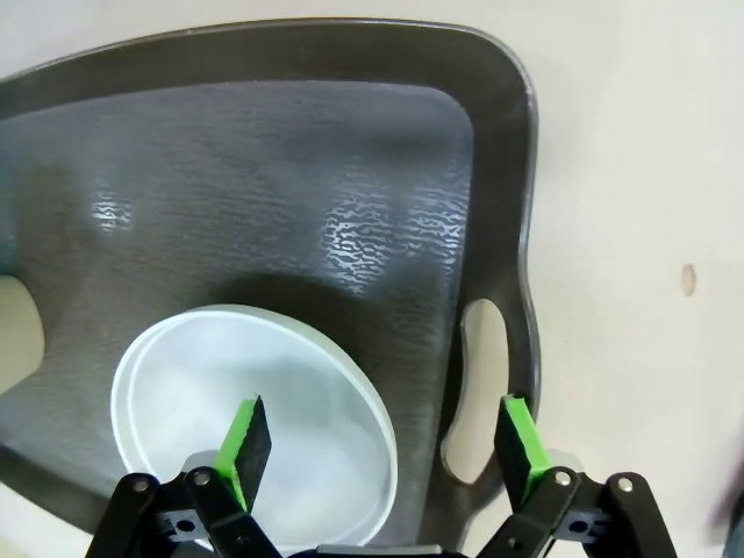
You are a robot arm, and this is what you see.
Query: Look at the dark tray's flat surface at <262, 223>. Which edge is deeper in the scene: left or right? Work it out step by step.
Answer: Normal (right, down, forward): x=-0.10, y=0.18, z=-0.98
Result: left
